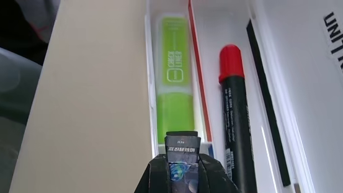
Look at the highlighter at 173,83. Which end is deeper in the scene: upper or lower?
upper
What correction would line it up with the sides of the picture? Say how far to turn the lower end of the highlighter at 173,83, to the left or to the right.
turn it left by 2°
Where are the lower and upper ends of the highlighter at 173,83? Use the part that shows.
175,143 and 171,15
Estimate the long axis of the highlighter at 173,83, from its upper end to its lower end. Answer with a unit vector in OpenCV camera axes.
[0.02, 0.85, -0.52]
